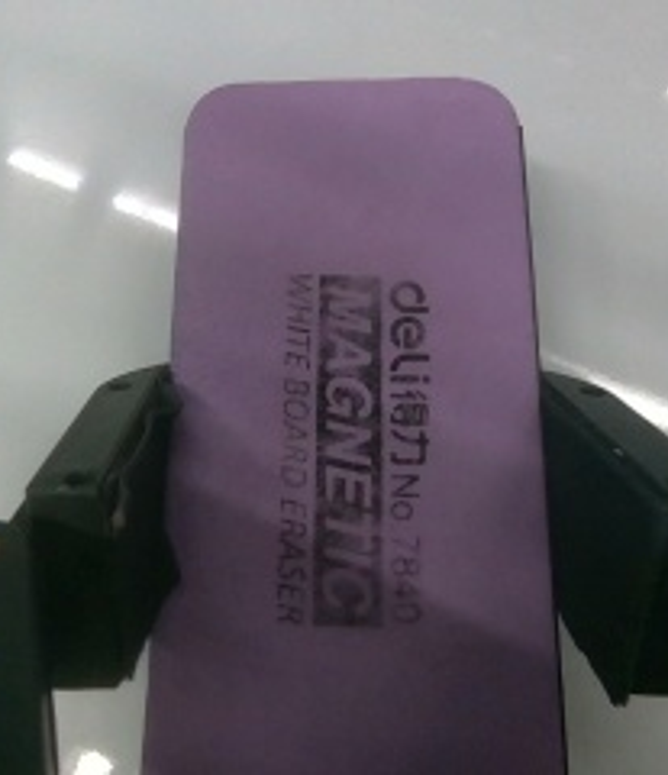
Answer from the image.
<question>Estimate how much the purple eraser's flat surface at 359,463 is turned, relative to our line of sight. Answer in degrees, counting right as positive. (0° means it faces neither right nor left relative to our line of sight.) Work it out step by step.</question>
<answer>Normal (right, down, forward): [0.00, -0.21, -0.98]
Result: 2</answer>
